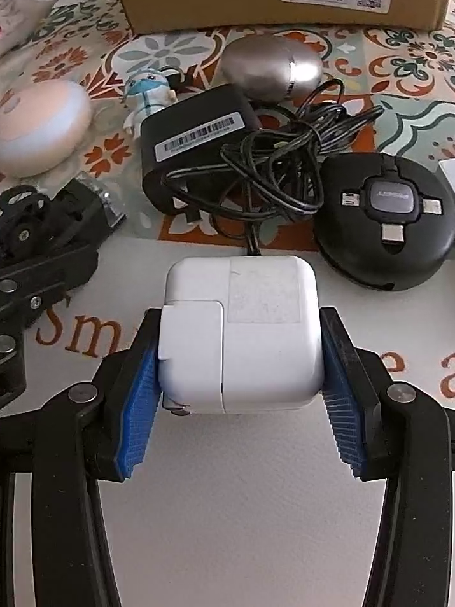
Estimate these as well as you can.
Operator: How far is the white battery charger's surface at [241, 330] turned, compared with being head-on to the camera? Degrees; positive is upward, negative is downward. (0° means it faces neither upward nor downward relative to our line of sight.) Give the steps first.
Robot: Normal (right, down, forward): [-0.06, -0.39, -0.92]
Result: 19
